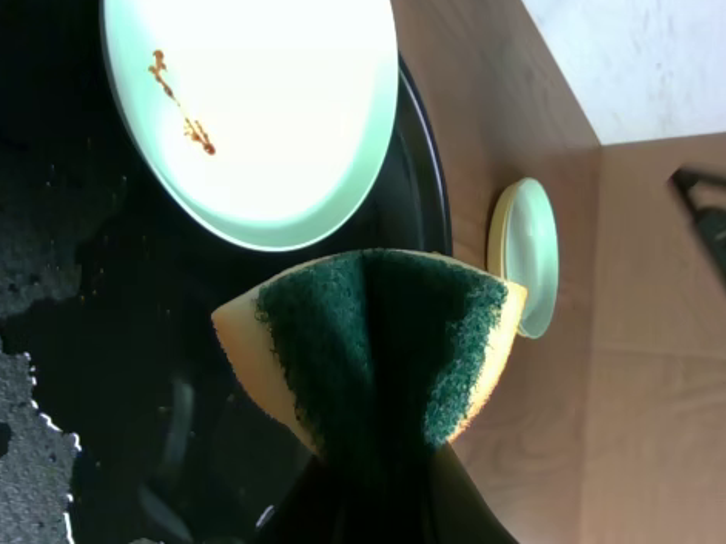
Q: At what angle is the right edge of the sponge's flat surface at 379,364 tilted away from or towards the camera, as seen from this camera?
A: away by 2°
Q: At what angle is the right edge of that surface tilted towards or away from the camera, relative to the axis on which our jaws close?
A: away by 2°
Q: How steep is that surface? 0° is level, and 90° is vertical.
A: 55°
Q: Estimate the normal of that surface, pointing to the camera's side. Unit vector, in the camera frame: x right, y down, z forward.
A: x=0.01, y=-0.32, z=-0.95
